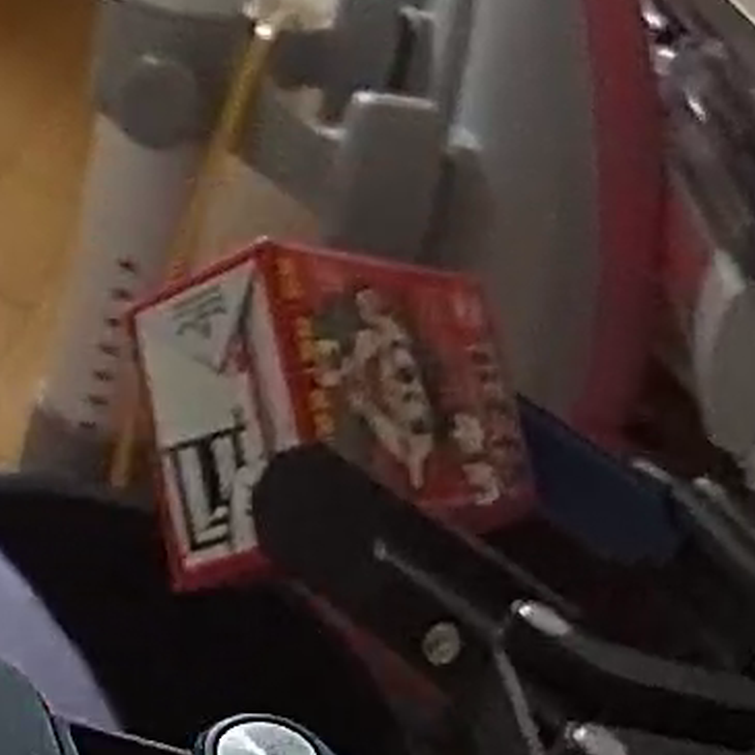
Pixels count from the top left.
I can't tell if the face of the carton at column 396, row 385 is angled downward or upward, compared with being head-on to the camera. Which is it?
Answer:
Up
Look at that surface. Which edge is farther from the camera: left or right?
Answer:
Right
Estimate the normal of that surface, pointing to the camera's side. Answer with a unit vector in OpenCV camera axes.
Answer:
x=0.82, y=-0.35, z=-0.46
